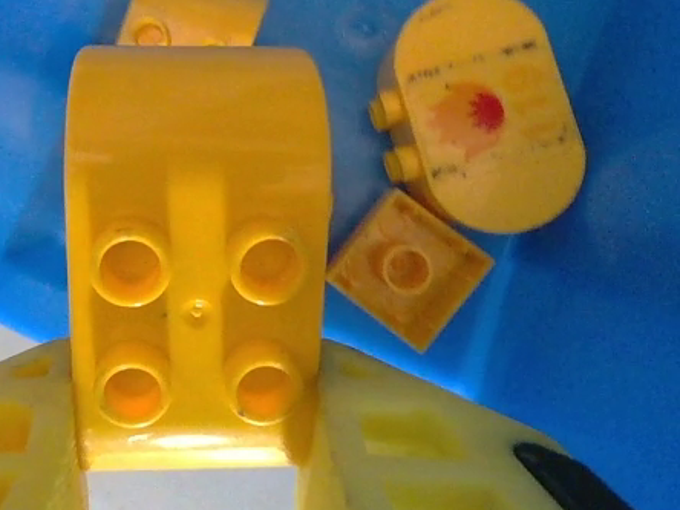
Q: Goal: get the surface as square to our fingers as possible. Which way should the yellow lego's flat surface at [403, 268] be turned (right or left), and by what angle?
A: Turn it 7 degrees right
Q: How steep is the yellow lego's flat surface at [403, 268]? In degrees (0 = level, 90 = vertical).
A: 5 degrees
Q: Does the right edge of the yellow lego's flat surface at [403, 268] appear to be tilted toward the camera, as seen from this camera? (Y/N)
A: N
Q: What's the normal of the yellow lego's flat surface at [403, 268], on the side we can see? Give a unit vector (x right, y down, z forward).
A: [0.13, 0.05, -0.99]
